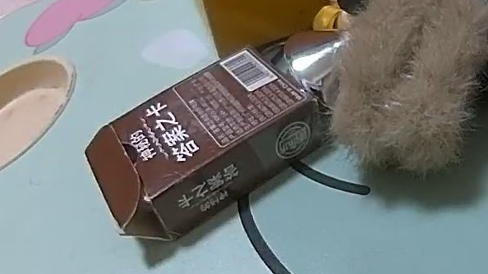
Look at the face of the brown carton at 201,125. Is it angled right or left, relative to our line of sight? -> left
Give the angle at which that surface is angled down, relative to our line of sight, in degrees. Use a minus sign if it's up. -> -46
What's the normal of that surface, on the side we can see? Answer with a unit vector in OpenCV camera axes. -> (-0.22, -0.68, -0.71)
